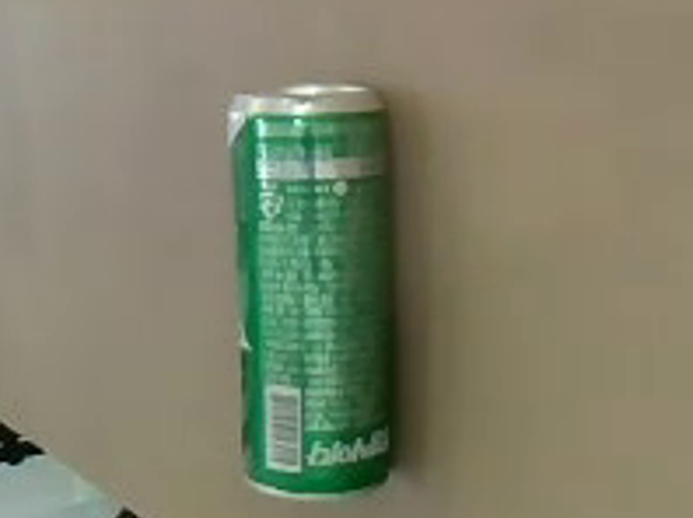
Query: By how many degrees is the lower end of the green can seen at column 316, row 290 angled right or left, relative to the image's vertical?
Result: 4 deg right
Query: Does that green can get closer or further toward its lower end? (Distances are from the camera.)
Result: Further
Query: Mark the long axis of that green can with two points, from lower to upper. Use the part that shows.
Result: column 325, row 495 and column 300, row 85
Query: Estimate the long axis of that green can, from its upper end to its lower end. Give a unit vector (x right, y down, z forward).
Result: [0.05, 0.98, 0.17]
